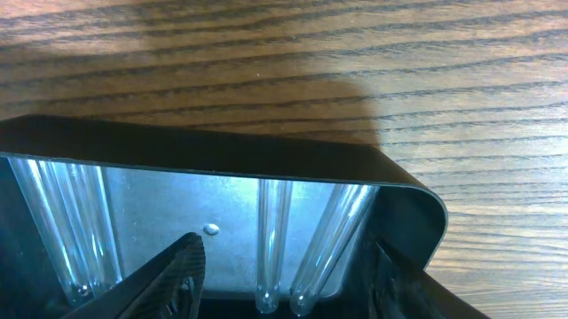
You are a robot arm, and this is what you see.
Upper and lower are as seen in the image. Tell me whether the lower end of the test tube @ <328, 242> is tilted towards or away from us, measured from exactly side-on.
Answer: Away from us.
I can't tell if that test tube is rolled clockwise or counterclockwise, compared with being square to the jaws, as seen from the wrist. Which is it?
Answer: Clockwise.
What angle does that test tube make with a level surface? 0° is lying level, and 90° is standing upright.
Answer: 0°.
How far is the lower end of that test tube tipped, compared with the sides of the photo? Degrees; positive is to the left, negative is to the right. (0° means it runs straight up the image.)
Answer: 26
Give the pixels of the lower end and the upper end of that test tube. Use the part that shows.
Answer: <294, 313> and <360, 177>
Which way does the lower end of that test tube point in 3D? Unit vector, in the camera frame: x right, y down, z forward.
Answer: [-0.28, 0.85, 0.45]
